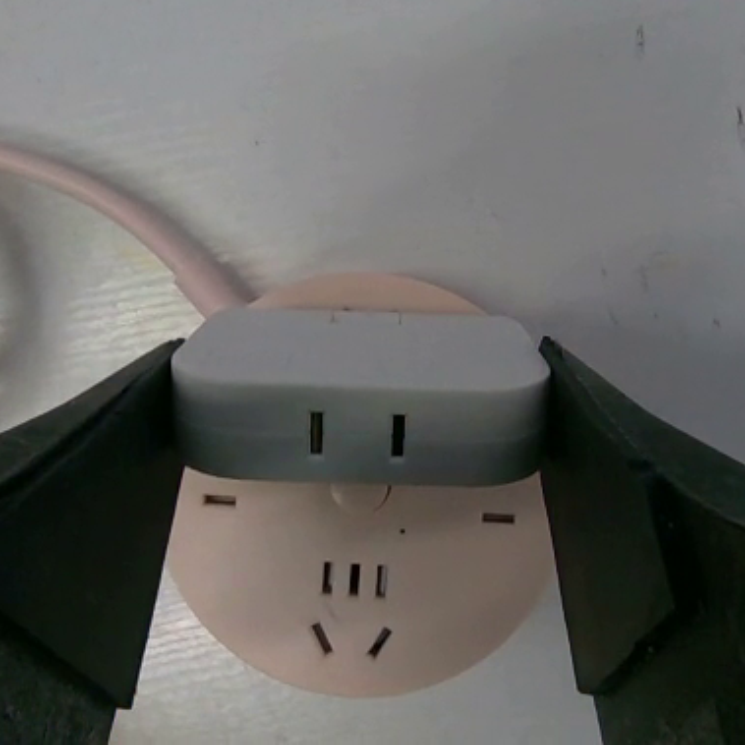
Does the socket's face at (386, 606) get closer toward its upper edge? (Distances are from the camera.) yes
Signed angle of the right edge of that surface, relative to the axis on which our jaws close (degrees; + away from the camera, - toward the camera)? -1
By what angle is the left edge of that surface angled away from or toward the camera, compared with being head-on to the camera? 2° away
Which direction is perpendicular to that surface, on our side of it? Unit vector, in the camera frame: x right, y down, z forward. x=-0.04, y=0.10, z=-0.99
